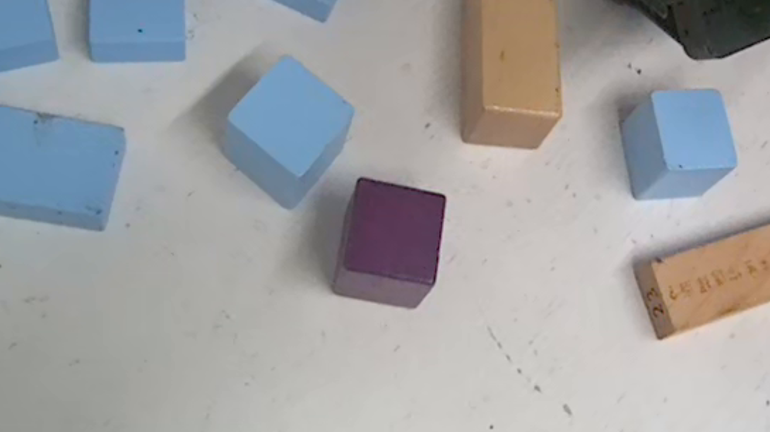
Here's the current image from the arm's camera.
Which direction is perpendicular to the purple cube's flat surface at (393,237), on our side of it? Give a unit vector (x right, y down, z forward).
(0.06, -0.28, -0.96)
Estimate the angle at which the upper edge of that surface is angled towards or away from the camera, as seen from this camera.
away by 15 deg
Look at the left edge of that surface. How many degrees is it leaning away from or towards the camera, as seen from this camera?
towards by 4 deg
